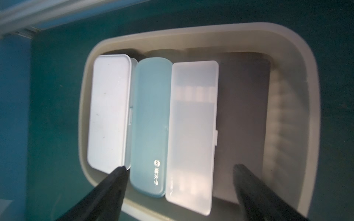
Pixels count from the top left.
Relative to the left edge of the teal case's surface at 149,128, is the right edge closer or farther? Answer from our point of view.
closer

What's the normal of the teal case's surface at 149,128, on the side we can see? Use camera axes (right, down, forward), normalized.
[-0.31, 0.01, -0.95]

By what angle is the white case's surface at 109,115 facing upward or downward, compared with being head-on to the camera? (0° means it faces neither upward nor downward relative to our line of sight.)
down by 3°

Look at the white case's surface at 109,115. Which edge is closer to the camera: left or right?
right

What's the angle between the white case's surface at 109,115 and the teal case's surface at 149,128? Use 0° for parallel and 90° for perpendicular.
0°

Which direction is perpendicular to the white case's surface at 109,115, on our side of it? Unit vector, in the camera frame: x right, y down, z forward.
[-0.31, 0.02, -0.95]

